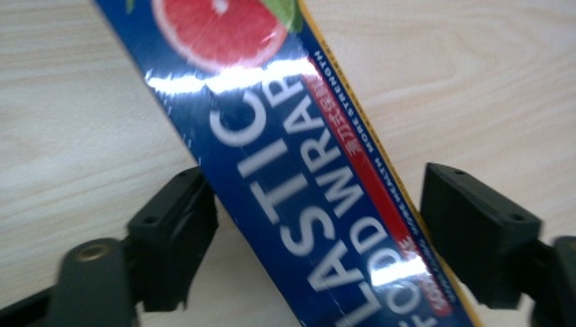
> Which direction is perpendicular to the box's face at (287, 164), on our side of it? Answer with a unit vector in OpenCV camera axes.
(0.04, 0.11, -0.99)
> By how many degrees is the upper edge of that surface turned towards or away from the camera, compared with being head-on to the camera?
7° towards
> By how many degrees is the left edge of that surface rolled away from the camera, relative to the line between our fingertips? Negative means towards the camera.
-2
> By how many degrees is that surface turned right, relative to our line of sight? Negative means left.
2
